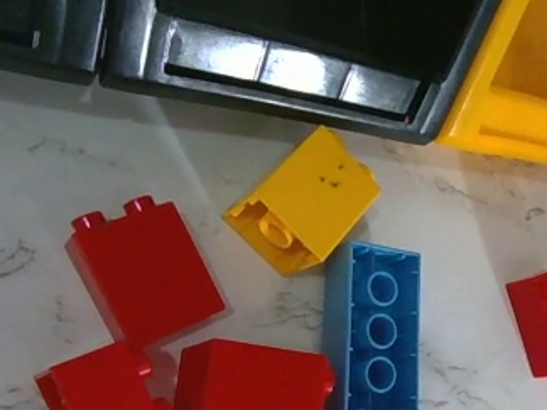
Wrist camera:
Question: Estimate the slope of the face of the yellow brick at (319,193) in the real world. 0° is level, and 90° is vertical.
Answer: 0°.

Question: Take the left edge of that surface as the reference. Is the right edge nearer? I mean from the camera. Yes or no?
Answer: No.

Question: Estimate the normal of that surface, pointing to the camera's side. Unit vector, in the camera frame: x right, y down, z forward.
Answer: (0.40, -0.27, -0.88)

